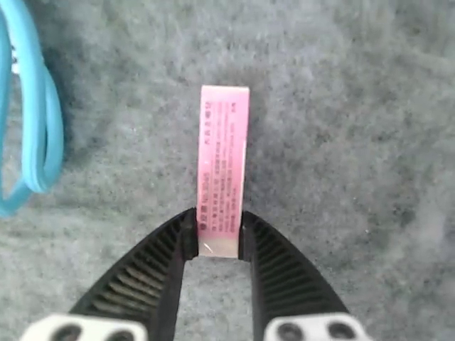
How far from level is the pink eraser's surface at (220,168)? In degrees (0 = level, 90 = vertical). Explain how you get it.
Normal (right, down, forward): x=-0.10, y=0.26, z=-0.96
Up: x=-0.06, y=0.17, z=-0.98
Result: 6 degrees
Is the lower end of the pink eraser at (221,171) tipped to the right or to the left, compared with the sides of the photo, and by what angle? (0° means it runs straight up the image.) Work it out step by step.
Ends: lower (217,257); upper (224,85)
Result: 2 degrees to the left
